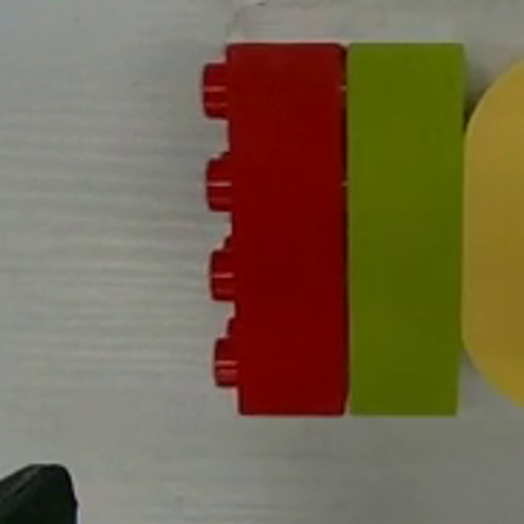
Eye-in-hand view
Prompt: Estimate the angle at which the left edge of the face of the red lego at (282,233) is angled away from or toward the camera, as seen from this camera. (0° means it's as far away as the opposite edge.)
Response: away by 8 deg

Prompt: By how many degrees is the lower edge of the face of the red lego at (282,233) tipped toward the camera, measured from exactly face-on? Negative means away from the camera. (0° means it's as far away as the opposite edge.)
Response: -9

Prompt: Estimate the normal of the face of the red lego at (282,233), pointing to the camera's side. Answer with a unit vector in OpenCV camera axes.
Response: [-0.16, 0.17, -0.97]

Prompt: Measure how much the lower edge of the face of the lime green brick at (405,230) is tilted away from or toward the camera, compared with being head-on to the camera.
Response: away by 8 deg

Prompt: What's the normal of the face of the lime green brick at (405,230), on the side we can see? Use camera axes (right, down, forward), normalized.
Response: [-0.11, 0.17, -0.98]

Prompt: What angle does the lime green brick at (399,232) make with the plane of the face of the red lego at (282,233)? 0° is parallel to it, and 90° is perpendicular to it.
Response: 0 deg

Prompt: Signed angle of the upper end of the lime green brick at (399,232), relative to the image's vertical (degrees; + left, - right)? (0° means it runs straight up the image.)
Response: 2

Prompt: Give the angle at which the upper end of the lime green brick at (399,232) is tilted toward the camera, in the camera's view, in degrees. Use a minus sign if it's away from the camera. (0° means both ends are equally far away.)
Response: 9

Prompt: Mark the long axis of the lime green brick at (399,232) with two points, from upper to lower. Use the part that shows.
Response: (391,43) and (407,414)

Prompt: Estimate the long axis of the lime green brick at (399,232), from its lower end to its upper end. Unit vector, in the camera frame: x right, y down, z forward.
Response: [-0.07, -0.98, -0.17]

